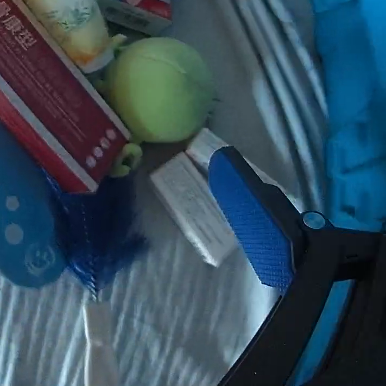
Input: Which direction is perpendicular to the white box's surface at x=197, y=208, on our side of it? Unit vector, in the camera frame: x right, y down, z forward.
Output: x=0.26, y=0.00, z=-0.97
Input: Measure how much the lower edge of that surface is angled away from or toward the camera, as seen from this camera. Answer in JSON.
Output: {"direction": "away", "degrees": 3}
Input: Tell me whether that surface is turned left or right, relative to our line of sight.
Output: Right.
